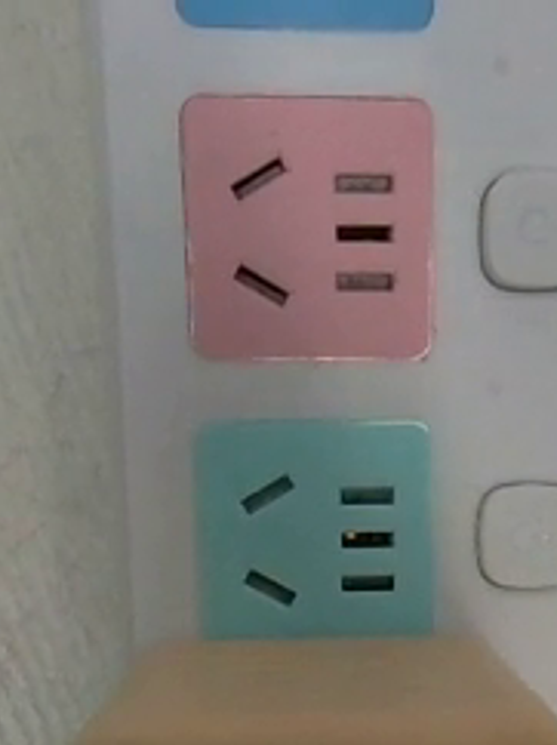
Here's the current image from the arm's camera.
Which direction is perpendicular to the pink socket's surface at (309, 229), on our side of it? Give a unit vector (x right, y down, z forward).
(0.03, -0.01, -1.00)
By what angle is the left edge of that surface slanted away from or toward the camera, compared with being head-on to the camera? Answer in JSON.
{"direction": "toward", "degrees": 3}
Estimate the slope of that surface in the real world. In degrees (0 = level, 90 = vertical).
3°.
